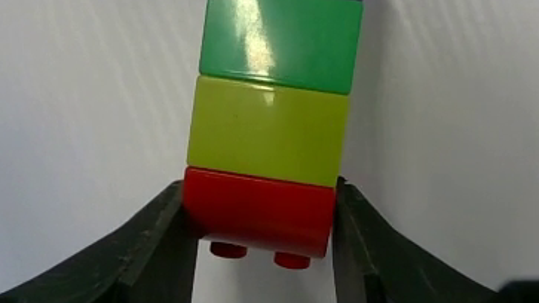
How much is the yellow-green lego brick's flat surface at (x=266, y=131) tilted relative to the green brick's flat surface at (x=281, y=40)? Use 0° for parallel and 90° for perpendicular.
2°
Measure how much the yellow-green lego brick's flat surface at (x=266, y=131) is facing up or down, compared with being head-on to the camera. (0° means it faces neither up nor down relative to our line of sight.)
3° down
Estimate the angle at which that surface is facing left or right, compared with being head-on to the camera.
6° left
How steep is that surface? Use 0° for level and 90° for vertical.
5°
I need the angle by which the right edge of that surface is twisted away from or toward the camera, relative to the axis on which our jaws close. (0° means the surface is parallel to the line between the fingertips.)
3° toward the camera
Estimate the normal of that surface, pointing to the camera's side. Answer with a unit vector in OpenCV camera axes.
x=-0.09, y=0.08, z=-0.99
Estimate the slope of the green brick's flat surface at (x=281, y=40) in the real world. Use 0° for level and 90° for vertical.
4°
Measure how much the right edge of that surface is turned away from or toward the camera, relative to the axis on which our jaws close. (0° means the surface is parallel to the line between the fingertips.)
4° toward the camera
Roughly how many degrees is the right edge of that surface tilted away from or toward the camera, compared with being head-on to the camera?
5° toward the camera
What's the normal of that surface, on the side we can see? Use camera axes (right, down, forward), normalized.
x=-0.11, y=0.06, z=-0.99
